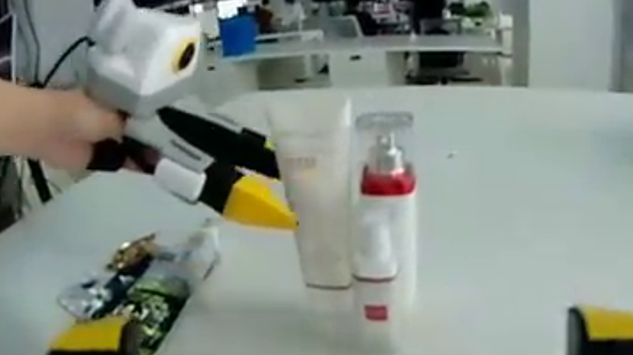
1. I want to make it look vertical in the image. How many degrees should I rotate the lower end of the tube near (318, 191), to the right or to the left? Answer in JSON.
{"turn": "left", "degrees": 7}
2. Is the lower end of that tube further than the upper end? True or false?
True.
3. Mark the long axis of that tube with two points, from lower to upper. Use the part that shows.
(331, 290) and (308, 92)
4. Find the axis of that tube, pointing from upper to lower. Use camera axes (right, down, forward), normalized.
(0.11, 0.93, 0.34)
